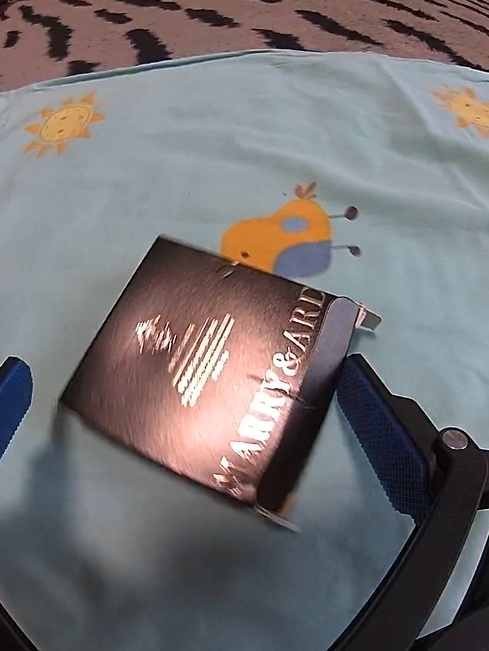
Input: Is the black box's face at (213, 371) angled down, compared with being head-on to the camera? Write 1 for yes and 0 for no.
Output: 0
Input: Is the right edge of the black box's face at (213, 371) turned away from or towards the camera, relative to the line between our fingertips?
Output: Towards.
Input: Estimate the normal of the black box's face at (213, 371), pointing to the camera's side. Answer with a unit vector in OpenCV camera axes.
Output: (-0.06, -0.39, -0.92)
